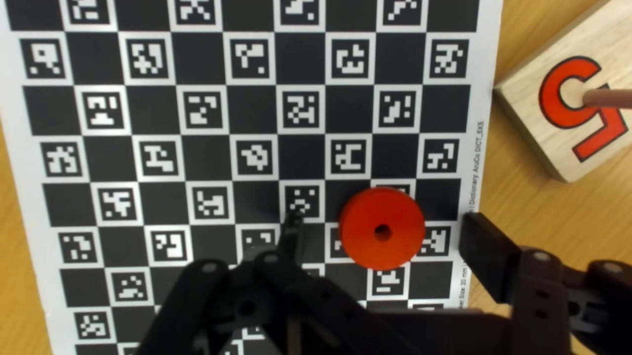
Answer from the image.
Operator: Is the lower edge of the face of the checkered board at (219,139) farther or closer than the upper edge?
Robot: farther
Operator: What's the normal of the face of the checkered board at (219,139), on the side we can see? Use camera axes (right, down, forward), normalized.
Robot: x=0.03, y=0.25, z=-0.97
